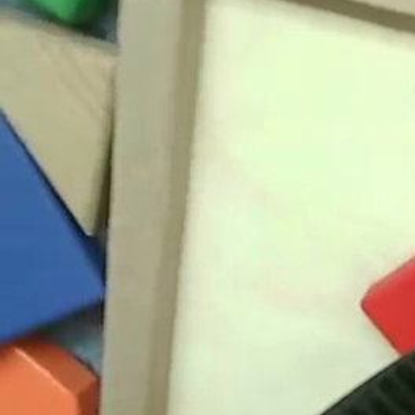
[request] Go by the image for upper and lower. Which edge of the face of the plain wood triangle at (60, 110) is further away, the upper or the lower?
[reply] Lower.
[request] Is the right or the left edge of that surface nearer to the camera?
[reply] Right.
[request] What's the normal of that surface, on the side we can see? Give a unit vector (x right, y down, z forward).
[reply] [-0.40, 0.32, -0.86]
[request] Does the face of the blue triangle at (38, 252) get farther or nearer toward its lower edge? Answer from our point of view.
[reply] Farther.
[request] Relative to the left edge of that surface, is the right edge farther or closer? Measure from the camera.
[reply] Closer.
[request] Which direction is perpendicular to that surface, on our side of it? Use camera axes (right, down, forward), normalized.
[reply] [-0.22, 0.19, -0.96]
